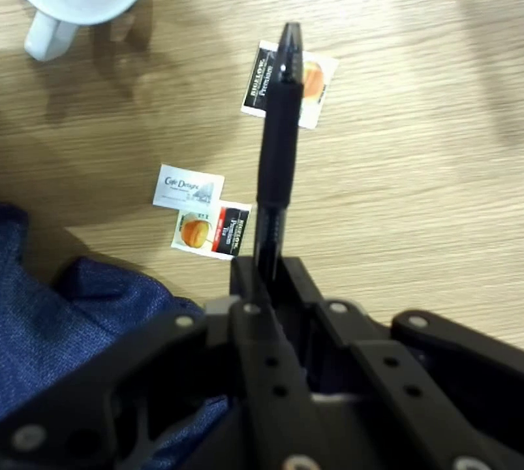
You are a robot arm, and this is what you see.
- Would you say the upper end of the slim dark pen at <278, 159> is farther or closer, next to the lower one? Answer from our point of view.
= closer
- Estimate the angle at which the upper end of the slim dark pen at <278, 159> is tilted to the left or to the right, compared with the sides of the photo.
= right by 6 degrees
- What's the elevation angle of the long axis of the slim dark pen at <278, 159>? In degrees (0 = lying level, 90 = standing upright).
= 0 degrees
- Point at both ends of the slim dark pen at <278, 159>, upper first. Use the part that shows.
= <291, 23> and <266, 284>
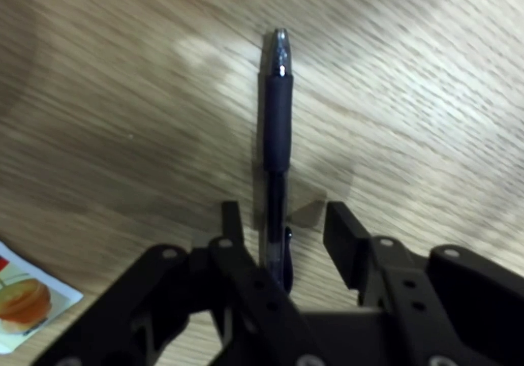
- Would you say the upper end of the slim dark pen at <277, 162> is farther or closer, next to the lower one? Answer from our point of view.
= closer
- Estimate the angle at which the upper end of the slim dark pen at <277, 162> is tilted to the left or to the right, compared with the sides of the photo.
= right by 1 degree
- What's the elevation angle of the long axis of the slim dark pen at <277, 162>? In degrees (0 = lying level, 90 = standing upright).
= 0 degrees
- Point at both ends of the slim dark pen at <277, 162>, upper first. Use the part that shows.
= <280, 29> and <275, 290>
